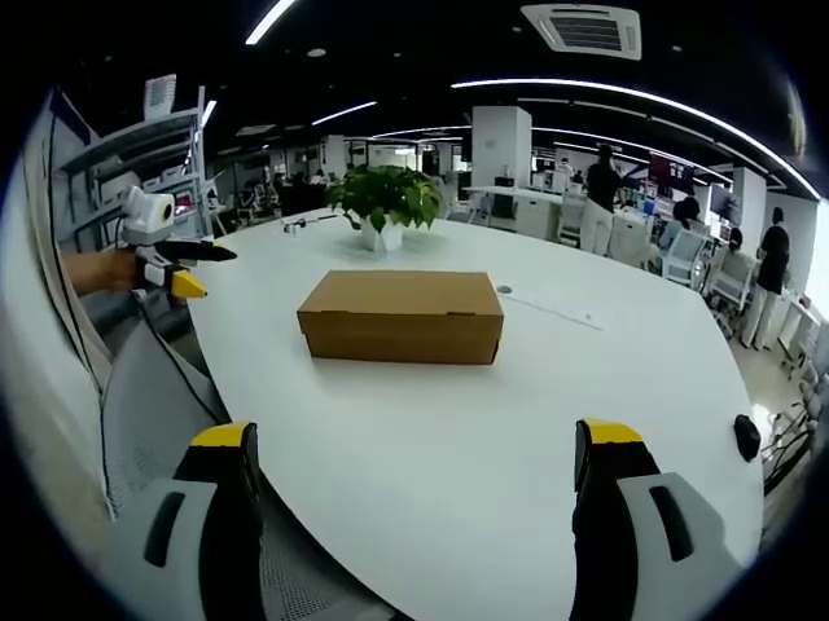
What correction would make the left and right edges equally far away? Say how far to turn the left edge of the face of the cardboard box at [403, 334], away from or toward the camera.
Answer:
turn it toward the camera by 7°
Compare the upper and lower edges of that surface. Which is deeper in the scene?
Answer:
lower
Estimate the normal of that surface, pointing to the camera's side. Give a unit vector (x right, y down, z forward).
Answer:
[-0.07, 0.54, -0.84]
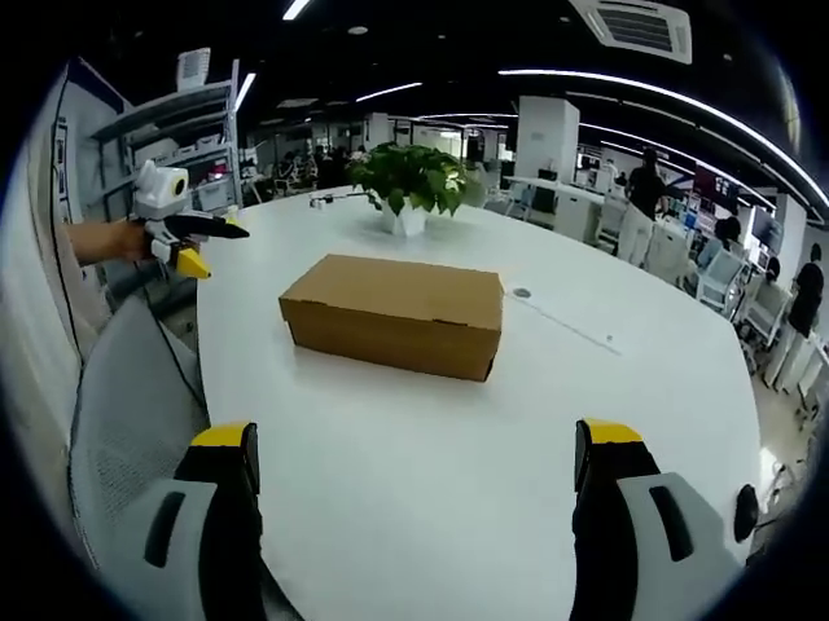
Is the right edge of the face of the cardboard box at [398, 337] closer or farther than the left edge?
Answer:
closer
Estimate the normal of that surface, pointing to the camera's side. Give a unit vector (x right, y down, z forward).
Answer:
[-0.23, 0.58, -0.78]
